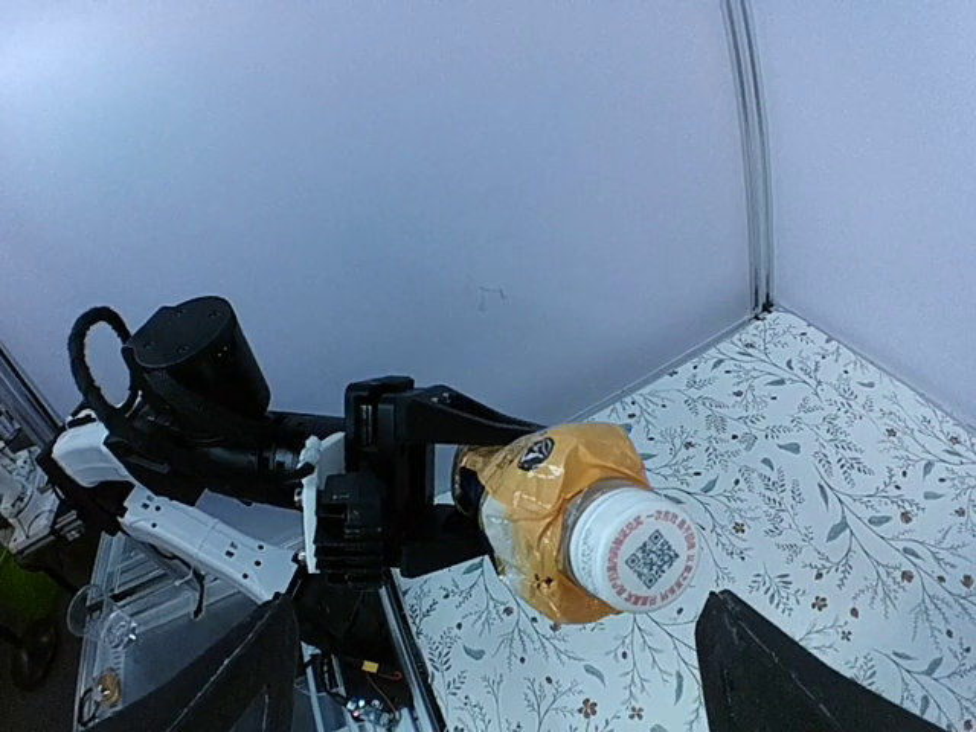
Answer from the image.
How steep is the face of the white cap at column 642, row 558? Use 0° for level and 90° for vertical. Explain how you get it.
Normal (right, down, forward): x=0.10, y=-0.10, z=-0.99
Up: x=-0.29, y=-0.76, z=-0.58
Result: 51°
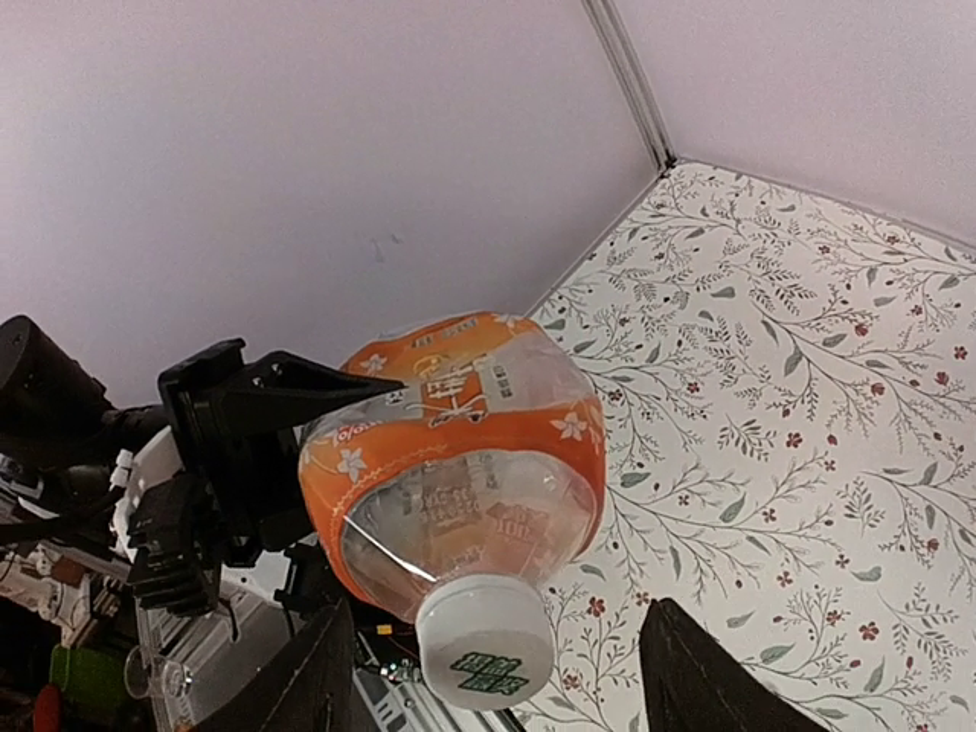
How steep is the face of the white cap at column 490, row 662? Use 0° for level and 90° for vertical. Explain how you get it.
Normal (right, down, forward): x=0.12, y=0.16, z=-0.98
Up: x=-0.48, y=-0.55, z=-0.68
Result: 59°
